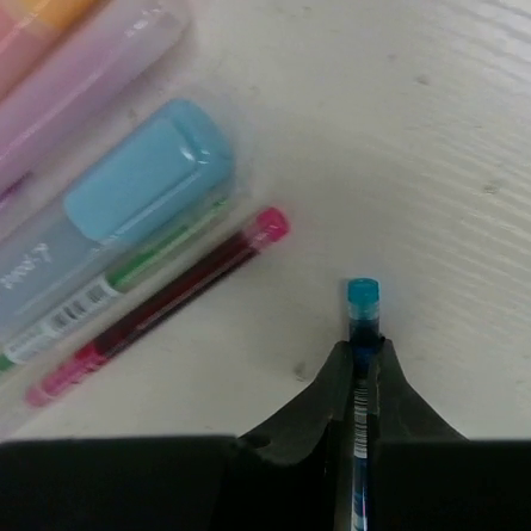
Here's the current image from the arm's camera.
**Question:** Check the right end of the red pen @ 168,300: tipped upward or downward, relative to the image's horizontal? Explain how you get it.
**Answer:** Ends: right 284,215; left 27,404
Result: upward

